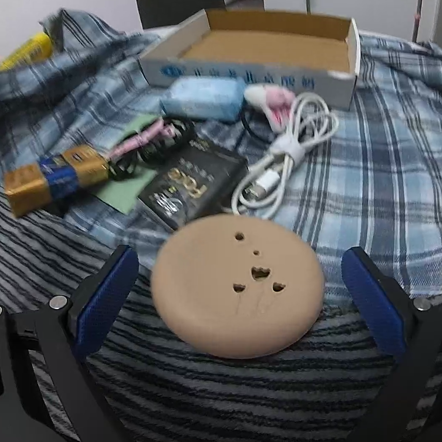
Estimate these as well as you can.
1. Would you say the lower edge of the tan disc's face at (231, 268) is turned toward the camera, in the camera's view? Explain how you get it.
Normal (right, down, forward): (0.01, -0.69, -0.72)
Result: Yes
